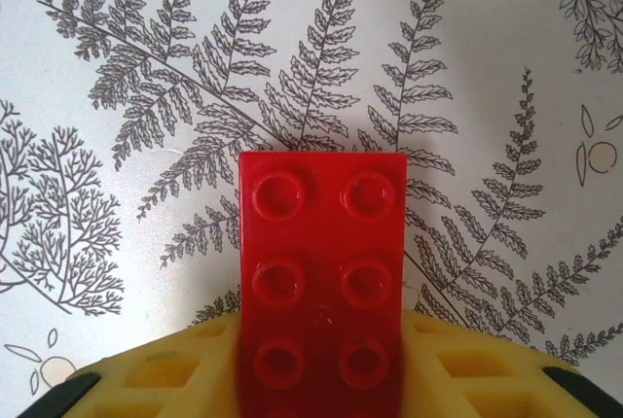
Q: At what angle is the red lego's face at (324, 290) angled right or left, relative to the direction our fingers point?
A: 1° left.
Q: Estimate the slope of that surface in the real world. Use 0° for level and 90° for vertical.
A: 2°.
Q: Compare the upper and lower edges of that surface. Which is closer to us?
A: Upper.
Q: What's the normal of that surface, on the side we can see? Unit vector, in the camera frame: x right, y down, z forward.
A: x=-0.02, y=0.14, z=-0.99
